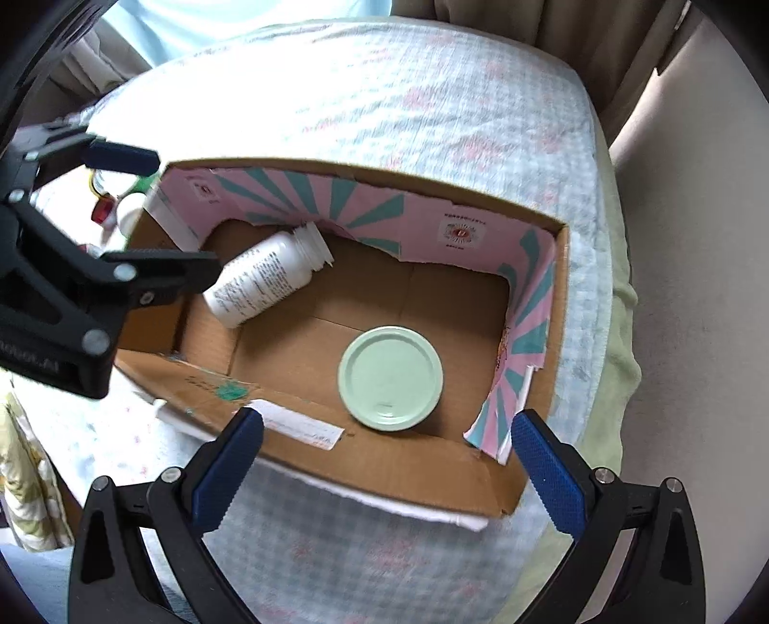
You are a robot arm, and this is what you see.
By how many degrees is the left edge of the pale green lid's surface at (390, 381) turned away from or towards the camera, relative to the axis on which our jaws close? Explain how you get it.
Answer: Normal (right, down, forward): [-0.31, -0.16, -0.94]
Line between the fingertips: [1.00, 0.00, 0.00]
Result: 18° away from the camera
